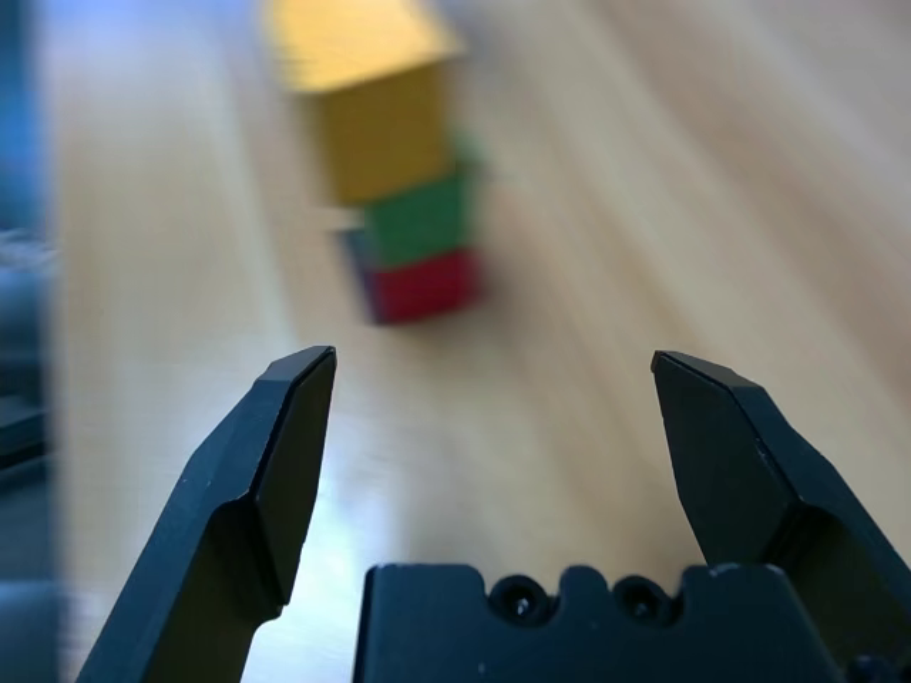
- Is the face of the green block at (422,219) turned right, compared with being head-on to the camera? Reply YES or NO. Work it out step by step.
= Normal (right, down, forward): x=0.34, y=0.82, z=-0.45
Result: YES
